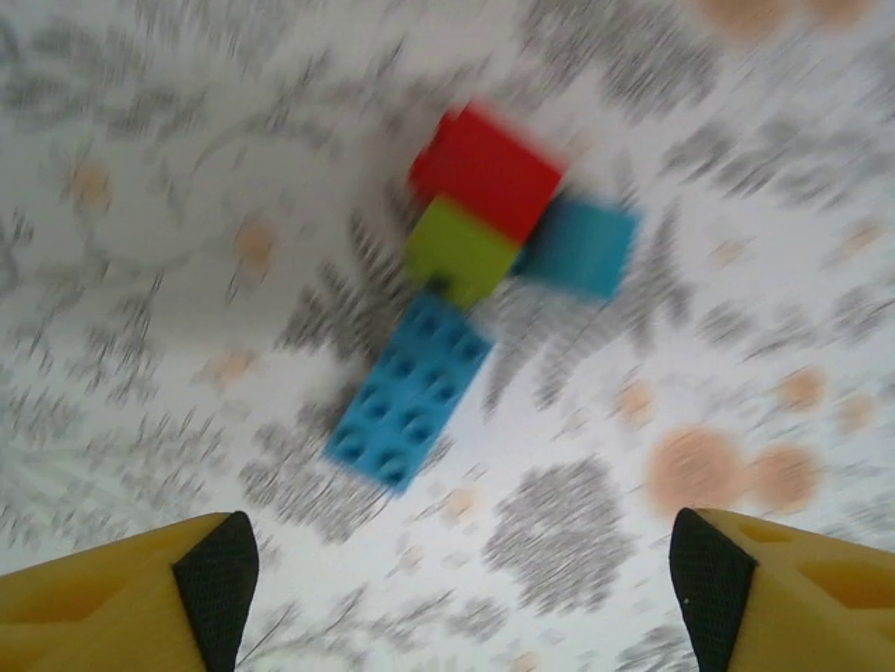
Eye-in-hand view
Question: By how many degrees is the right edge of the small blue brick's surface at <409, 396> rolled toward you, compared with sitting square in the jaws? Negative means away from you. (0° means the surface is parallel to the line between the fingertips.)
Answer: -9

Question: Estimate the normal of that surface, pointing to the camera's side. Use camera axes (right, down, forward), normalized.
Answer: x=0.13, y=0.05, z=-0.99

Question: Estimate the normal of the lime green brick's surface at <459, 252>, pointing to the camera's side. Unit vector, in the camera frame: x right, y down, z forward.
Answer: x=0.12, y=0.06, z=-0.99

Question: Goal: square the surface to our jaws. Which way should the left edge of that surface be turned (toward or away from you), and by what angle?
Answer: Turn it away from me by 8 degrees

